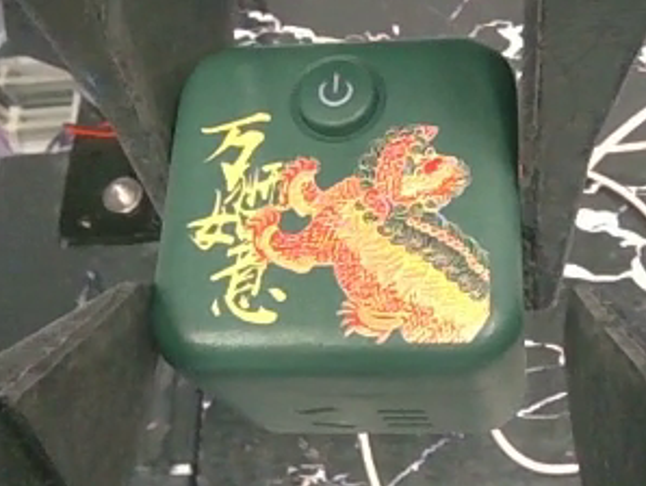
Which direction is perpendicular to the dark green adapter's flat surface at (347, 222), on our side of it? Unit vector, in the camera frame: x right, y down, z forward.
x=-0.20, y=-0.34, z=-0.92
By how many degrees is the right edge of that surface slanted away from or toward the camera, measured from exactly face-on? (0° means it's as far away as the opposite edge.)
11° toward
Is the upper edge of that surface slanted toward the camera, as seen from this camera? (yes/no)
No
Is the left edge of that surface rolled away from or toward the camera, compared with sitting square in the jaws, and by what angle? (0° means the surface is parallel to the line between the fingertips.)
7° away
